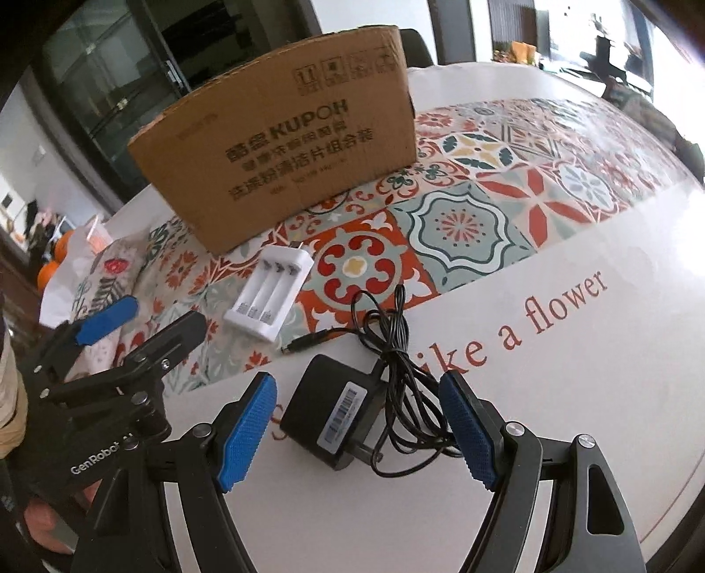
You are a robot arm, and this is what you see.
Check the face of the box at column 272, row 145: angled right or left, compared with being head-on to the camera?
right

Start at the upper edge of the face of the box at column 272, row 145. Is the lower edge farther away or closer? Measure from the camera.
farther away

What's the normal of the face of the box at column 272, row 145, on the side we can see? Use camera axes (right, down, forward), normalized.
[0.38, 0.73, -0.57]

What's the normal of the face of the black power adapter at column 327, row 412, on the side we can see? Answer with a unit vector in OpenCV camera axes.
[-0.37, -0.45, -0.82]

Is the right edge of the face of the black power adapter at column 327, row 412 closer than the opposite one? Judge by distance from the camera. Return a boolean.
true

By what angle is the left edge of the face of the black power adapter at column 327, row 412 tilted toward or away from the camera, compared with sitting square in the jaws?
21° away from the camera

